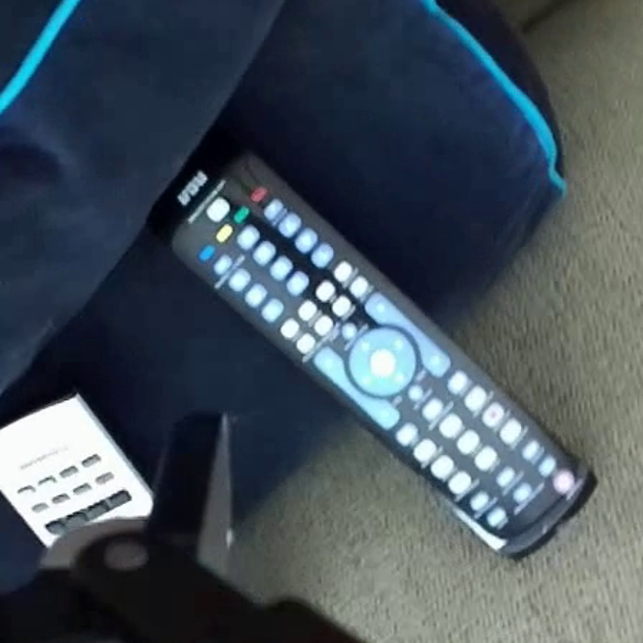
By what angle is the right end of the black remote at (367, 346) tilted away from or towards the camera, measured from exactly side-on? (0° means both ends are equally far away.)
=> Away from the camera by 13°.
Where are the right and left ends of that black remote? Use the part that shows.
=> (559, 527) and (180, 170)
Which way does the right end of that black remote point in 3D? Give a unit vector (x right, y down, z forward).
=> x=0.72, y=0.67, z=0.17
